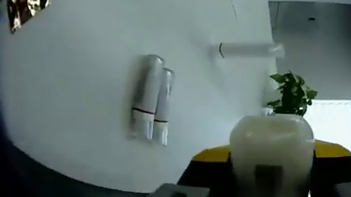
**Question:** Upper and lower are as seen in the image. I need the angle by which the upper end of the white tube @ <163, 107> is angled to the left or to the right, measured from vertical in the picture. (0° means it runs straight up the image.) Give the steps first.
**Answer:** Ends: upper <169, 69>; lower <159, 144>
Result: right by 8°

